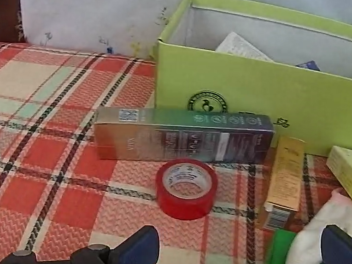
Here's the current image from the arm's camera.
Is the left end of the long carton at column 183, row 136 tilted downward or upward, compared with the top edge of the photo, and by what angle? 3 degrees up
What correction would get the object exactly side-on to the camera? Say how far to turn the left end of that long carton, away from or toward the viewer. turn it 6 degrees away from the viewer
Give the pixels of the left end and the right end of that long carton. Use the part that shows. column 93, row 131 and column 274, row 140
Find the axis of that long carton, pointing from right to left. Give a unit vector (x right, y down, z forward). x=-1.00, y=-0.05, z=-0.08
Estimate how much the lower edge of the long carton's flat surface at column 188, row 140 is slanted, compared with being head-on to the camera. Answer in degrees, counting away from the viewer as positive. 39
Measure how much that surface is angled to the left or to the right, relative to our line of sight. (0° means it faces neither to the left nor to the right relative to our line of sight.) 5 degrees right
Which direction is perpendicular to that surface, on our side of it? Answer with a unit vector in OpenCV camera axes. x=0.04, y=0.61, z=-0.79
